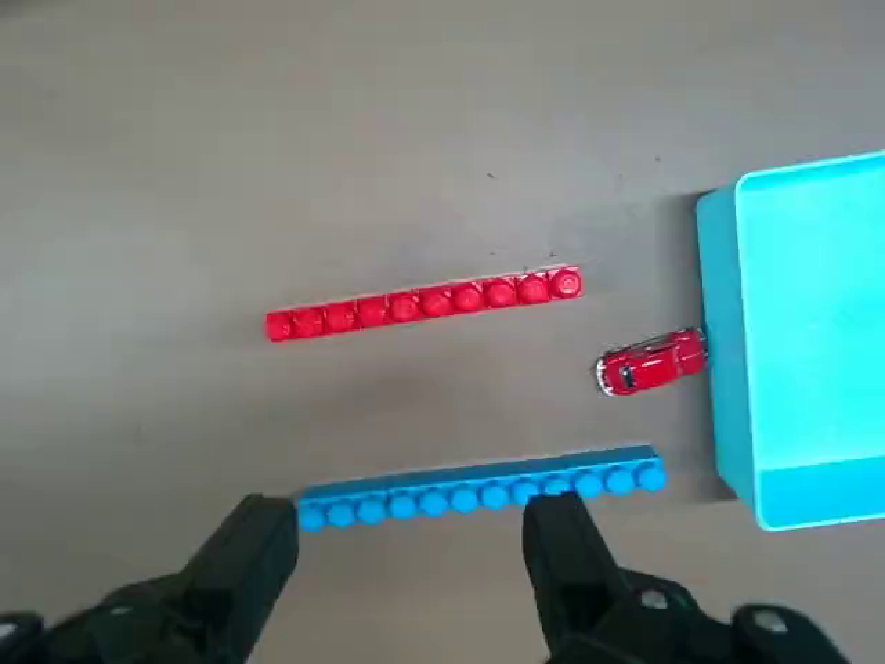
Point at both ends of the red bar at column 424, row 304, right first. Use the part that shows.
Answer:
column 581, row 279 and column 265, row 330
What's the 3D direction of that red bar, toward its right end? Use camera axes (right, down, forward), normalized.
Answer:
[0.99, -0.16, -0.06]
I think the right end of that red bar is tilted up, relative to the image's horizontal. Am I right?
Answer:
yes
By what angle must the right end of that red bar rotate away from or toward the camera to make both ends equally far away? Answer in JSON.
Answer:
{"turn": "away", "degrees": 5}
